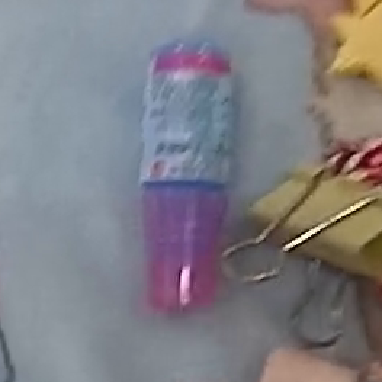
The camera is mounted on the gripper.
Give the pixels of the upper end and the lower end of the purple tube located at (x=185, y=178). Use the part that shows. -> (x=196, y=44) and (x=176, y=313)
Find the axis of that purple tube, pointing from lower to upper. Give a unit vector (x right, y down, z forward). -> (0.07, -1.00, 0.07)
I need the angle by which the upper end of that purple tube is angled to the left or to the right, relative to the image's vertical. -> To the right by 4°.
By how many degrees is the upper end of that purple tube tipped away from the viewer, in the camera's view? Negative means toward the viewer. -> 5
